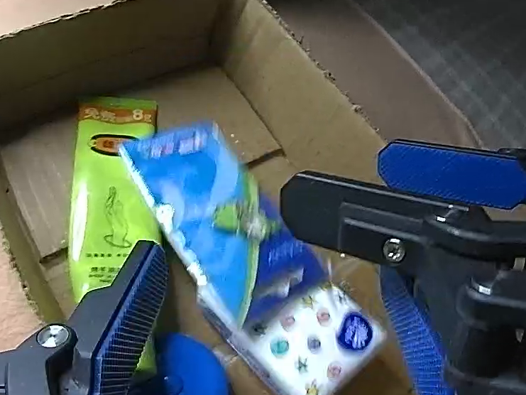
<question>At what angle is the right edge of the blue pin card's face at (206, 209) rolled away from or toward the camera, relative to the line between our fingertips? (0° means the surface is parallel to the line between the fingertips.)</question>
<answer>18 degrees away</answer>
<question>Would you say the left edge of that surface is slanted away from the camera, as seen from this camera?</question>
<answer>No</answer>
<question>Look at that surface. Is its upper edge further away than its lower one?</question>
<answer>Yes</answer>
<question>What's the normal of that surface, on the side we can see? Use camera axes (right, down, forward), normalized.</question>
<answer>[0.30, -0.54, -0.79]</answer>
